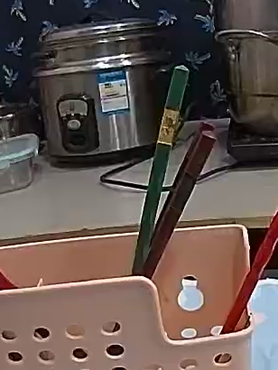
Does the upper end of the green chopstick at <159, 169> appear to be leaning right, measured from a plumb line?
Yes.
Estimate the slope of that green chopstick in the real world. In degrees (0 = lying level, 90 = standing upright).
71°.
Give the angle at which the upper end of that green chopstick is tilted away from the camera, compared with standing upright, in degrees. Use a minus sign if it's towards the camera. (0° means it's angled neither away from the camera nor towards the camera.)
4
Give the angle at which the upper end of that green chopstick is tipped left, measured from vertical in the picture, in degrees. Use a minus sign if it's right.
-13
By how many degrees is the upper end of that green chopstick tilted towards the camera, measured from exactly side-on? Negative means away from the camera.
13
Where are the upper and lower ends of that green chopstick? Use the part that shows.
<183, 65> and <137, 274>
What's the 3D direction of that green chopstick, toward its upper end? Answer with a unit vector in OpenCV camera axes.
[0.19, -0.95, -0.24]
